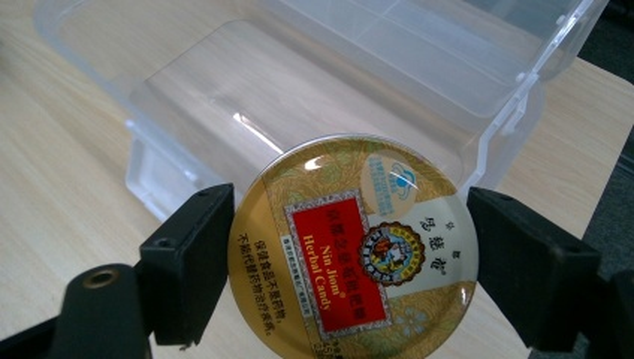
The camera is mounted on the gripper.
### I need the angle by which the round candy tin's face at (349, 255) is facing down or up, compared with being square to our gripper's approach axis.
19 degrees up

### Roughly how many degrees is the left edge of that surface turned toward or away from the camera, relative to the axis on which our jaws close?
2 degrees away

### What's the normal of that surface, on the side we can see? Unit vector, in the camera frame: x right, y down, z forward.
[-0.02, -0.03, -1.00]

